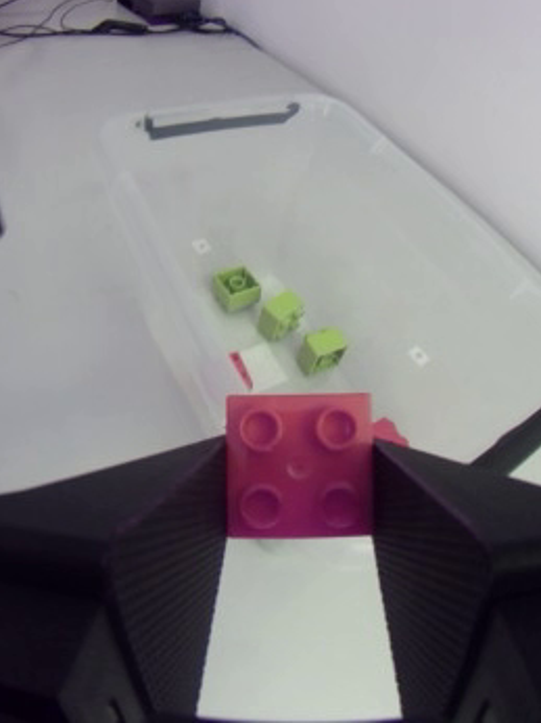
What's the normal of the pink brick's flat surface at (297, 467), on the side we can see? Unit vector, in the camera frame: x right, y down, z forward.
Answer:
(-0.06, -0.07, -1.00)
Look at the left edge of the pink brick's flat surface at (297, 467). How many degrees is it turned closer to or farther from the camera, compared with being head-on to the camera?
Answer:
0 degrees
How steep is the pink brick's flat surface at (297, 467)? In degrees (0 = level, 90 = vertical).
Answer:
32 degrees
